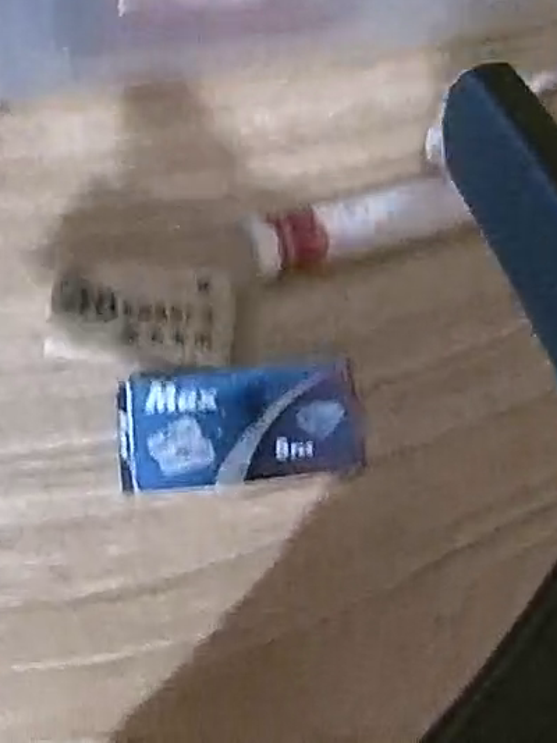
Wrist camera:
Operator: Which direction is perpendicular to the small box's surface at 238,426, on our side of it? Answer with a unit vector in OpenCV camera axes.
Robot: x=0.21, y=-0.22, z=-0.95
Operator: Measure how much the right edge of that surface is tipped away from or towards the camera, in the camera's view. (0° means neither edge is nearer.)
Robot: 10 degrees away
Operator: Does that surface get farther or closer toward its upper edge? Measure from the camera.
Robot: farther
